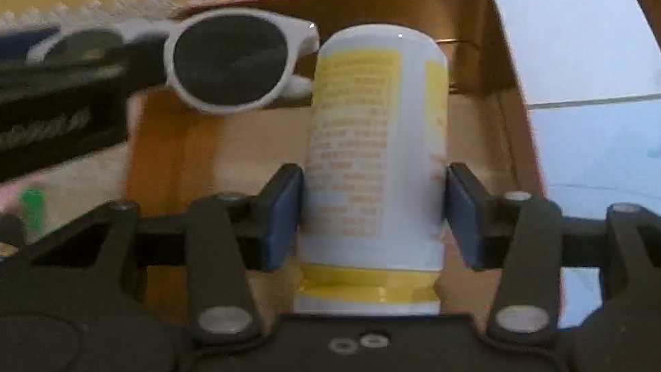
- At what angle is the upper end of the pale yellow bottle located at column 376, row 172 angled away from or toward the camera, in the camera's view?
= 13° away
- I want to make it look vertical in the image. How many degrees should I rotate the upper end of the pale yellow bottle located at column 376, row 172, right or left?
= turn it 4° left
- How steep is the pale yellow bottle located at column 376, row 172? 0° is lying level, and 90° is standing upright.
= 11°
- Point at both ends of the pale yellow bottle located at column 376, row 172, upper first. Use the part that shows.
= column 387, row 25 and column 365, row 317
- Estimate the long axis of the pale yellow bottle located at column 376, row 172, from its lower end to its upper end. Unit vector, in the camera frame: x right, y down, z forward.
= [0.10, -0.98, 0.18]
